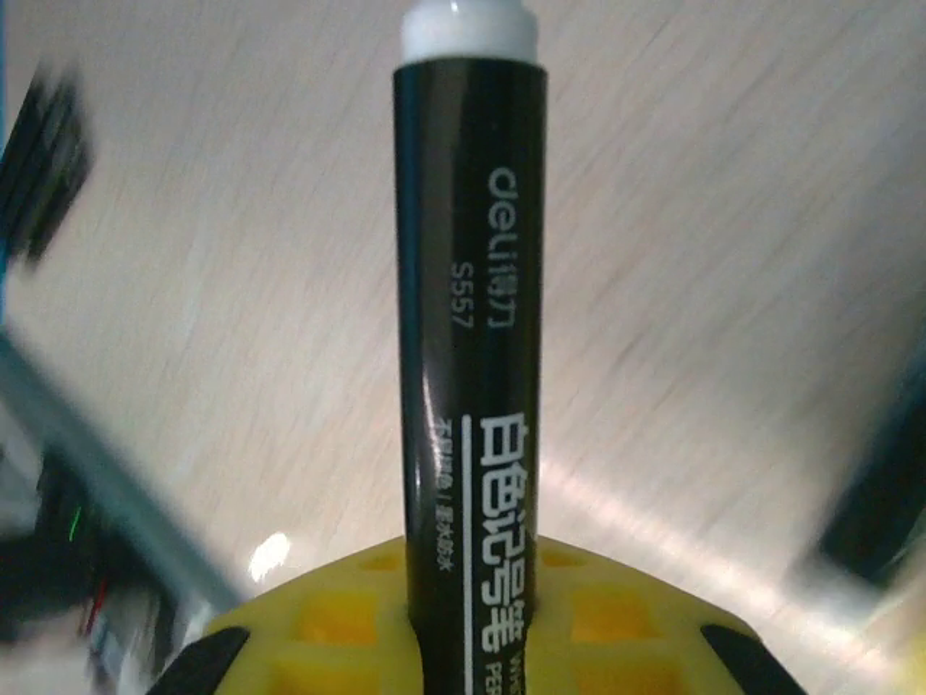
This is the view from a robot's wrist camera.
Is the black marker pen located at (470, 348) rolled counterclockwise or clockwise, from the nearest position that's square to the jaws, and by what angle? CW by 1 degree
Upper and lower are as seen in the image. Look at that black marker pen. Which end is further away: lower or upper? lower
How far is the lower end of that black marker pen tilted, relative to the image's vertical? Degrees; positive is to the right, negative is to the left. 0
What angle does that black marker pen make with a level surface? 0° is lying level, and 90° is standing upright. 4 degrees
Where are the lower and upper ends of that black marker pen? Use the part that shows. (468, 694) and (472, 0)
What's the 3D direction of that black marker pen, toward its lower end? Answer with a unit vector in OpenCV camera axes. x=0.00, y=0.98, z=0.20
